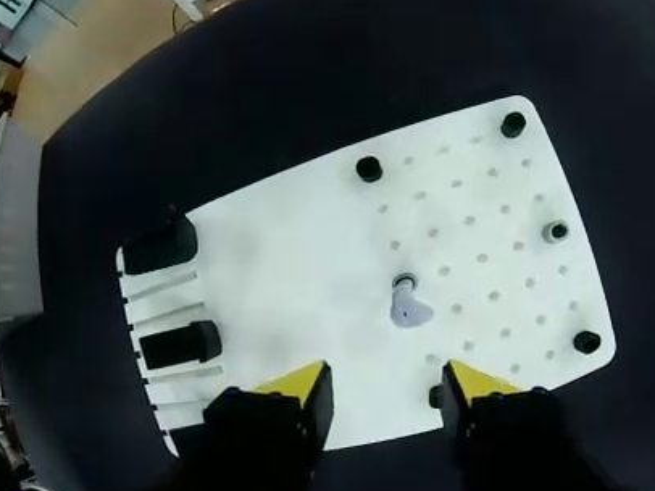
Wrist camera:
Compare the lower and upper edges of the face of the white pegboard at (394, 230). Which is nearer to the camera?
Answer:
Lower.
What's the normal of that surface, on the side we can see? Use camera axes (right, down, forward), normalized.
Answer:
x=-0.29, y=-0.10, z=-0.95
